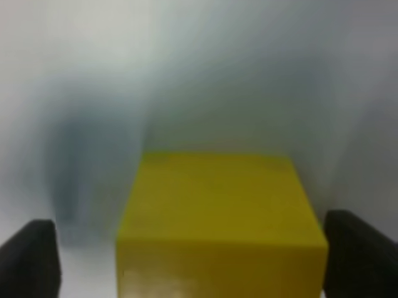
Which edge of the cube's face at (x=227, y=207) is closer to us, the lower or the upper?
lower
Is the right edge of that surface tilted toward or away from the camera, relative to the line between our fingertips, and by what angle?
1° toward
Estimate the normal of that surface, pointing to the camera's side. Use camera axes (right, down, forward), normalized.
x=0.03, y=-0.91, z=-0.41
